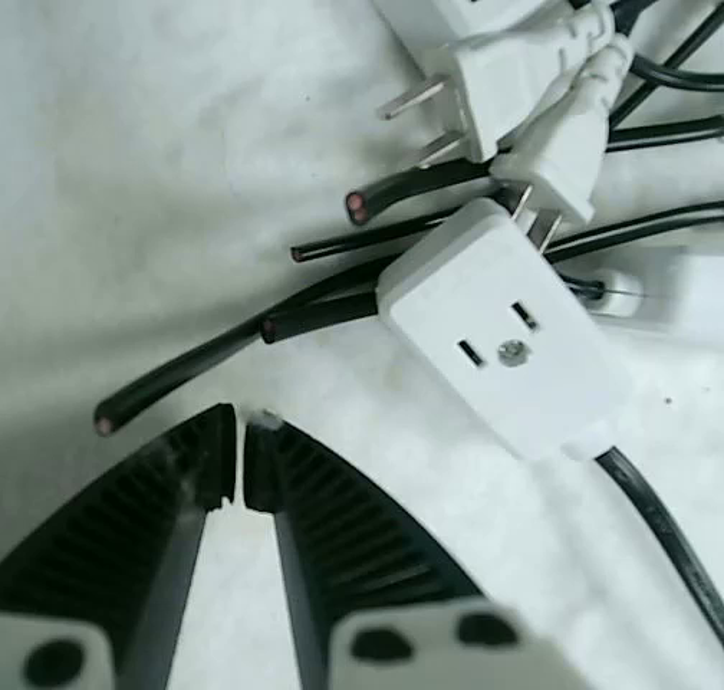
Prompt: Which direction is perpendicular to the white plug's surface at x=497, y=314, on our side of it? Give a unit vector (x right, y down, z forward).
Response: [0.14, 0.40, -0.90]

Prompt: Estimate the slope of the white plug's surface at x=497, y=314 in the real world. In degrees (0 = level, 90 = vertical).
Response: 29°

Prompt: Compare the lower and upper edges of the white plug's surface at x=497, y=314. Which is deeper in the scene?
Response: the lower edge

